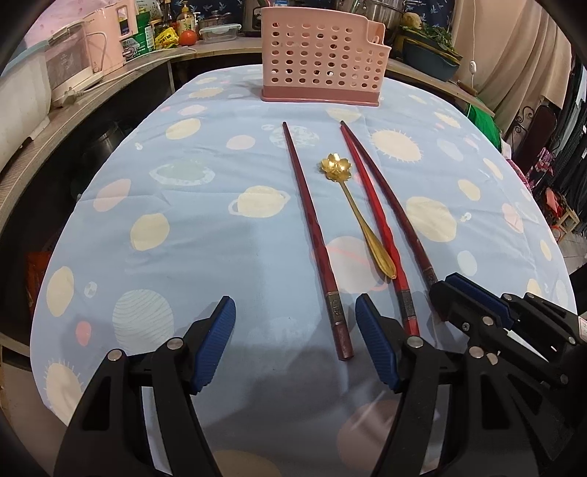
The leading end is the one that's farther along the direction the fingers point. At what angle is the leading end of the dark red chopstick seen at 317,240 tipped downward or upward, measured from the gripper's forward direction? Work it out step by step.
Ends: upper 283,122; lower 347,359
Axis, lower to upper (right, down, forward): [-0.17, -0.82, 0.54]
Fingers: [-0.01, -0.27, 0.96]
Result: 41 degrees up
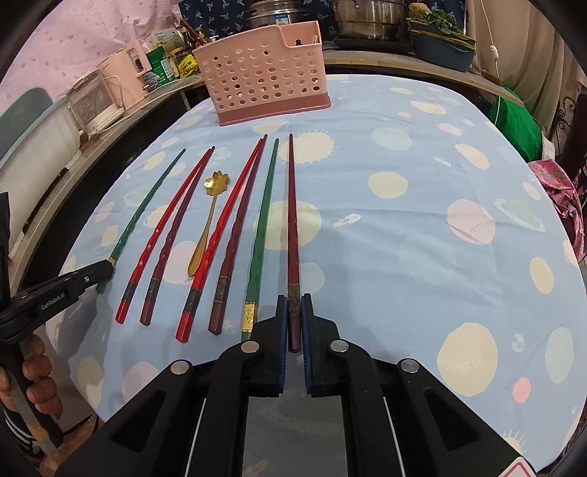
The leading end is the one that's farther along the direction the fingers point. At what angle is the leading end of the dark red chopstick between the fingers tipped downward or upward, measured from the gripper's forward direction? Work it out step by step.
Ends: upper 290,134; lower 295,353
Axis, lower to upper (right, down, forward): [-0.02, -0.77, 0.64]
Fingers: [0.01, -0.22, 0.98]
Result: 38 degrees up
